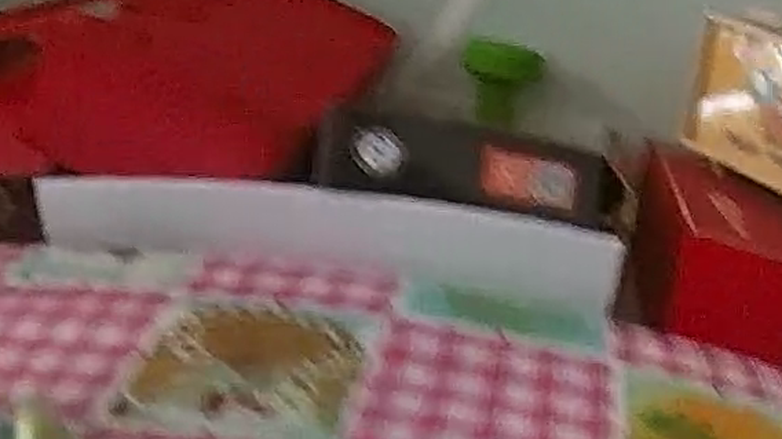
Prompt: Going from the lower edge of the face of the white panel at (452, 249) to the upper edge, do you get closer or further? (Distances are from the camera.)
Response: closer

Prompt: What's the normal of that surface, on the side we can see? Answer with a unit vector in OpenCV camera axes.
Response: x=-0.15, y=0.12, z=-0.98

